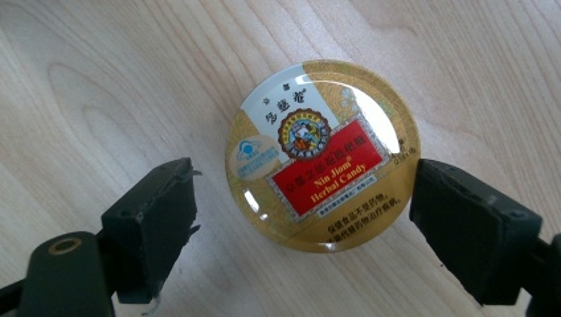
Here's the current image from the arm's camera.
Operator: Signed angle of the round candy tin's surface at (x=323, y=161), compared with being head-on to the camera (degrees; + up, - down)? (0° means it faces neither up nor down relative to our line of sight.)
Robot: -10
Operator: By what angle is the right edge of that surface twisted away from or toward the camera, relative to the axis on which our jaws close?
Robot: 0 degrees
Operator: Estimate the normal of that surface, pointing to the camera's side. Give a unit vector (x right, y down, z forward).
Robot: [0.00, 0.16, -0.99]
